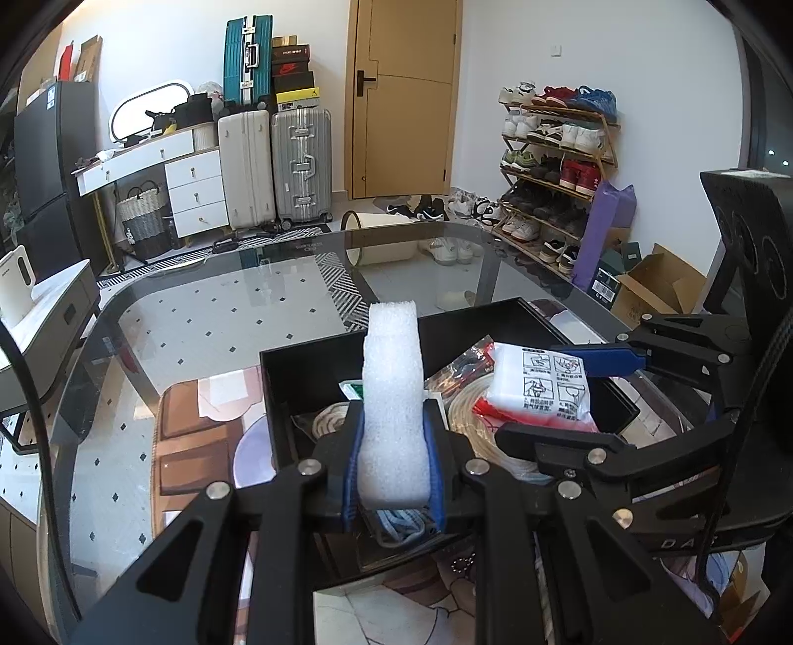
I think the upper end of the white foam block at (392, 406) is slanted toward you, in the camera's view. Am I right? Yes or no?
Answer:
no
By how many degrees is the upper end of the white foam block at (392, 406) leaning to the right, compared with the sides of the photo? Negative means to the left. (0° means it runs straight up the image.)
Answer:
0
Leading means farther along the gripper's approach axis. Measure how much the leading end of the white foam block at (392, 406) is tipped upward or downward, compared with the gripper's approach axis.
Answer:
up by 37°
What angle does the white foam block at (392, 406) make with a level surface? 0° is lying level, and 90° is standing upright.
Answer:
16°
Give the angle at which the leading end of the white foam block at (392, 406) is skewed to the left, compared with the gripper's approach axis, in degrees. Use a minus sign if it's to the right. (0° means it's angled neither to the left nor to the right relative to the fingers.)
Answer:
0
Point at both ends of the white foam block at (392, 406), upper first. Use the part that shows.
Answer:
(392, 302) and (393, 509)
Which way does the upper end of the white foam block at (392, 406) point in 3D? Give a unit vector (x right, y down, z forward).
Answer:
x=-0.01, y=-0.77, z=0.63
